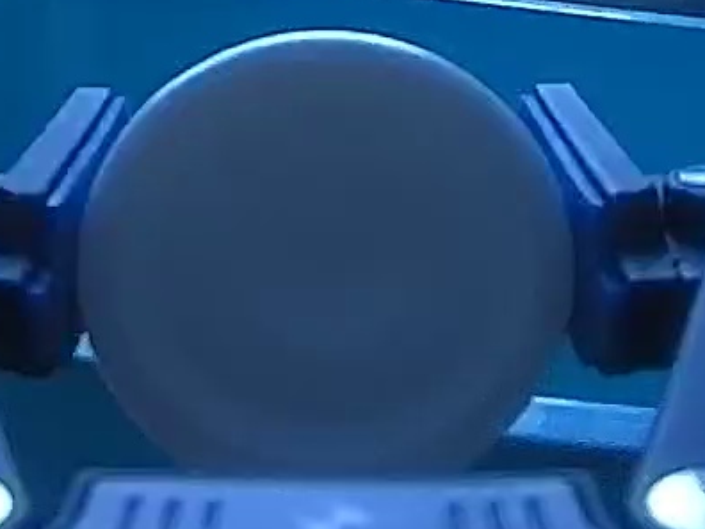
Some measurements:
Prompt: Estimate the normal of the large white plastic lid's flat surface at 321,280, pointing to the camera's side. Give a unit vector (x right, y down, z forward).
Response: x=-0.02, y=0.17, z=-0.99

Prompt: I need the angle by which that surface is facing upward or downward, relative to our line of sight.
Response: down by 11 degrees

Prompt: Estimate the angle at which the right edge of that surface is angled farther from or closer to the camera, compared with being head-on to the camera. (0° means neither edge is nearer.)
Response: closer by 2 degrees

